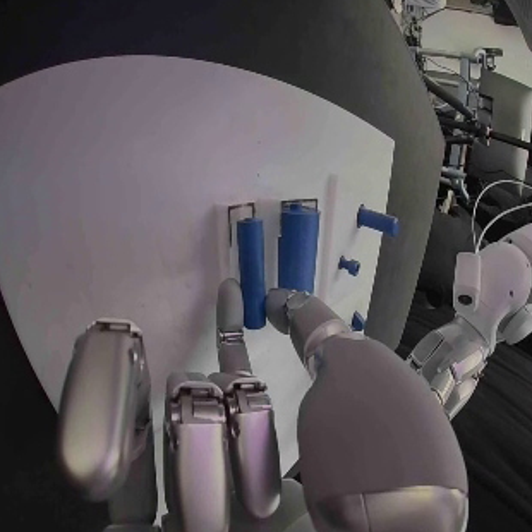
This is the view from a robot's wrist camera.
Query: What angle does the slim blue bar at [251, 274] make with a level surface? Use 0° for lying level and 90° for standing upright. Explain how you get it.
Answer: Ends: upper [248, 218]; lower [254, 329]
Axis, lower to upper (right, down, forward): [-0.04, -0.96, -0.28]
Up: [0.69, 0.22, -0.69]
Result: 3°
